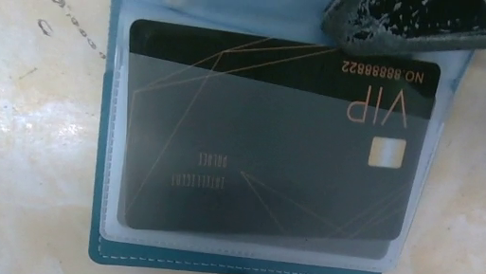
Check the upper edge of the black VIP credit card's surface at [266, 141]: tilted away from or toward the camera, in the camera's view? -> Toward
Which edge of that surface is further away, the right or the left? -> Right
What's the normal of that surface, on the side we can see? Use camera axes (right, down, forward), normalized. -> (0.16, 0.16, -0.97)
